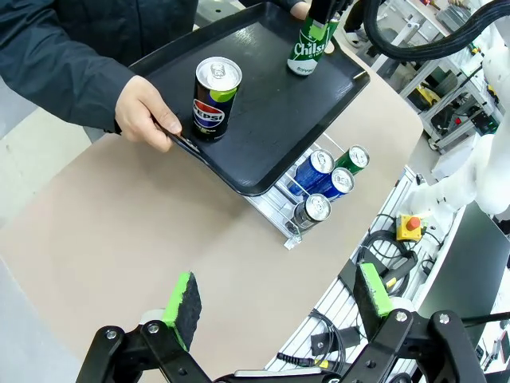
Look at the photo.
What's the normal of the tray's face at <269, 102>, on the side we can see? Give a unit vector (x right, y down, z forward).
[0.22, -0.31, -0.93]
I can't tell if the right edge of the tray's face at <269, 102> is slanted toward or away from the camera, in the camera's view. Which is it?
away
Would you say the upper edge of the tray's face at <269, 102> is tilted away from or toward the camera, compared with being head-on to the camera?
away
